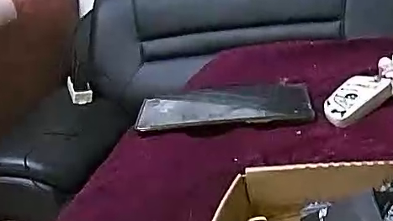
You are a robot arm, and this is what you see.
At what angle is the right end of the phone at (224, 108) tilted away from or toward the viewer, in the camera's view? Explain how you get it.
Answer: Ends: right (314, 102); left (134, 118)
Axis, left to right (right, down, forward): x=1.00, y=-0.08, z=-0.05
Result: 0°
